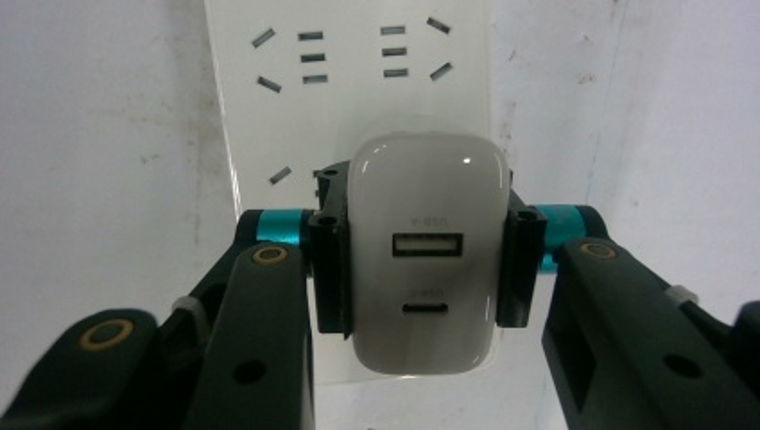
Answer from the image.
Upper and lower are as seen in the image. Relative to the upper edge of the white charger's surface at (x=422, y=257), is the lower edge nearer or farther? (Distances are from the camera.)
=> Farther.
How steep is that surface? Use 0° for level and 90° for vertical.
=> 6 deg.
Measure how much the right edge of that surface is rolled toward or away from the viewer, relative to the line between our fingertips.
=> Toward by 1 deg.
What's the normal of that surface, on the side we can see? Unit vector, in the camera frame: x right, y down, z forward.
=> (-0.01, 0.26, -0.96)
